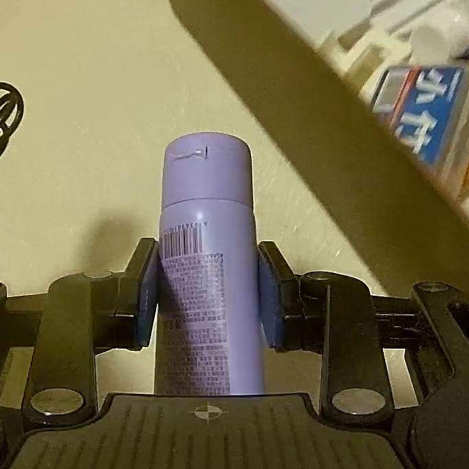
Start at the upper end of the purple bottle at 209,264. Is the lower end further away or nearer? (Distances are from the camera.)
nearer
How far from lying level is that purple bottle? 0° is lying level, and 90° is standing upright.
6 degrees
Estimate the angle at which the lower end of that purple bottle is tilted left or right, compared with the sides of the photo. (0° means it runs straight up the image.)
0 degrees
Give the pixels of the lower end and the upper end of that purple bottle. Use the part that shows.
208,395 and 209,132
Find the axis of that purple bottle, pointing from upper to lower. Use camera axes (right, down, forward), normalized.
[0.02, 0.95, -0.31]
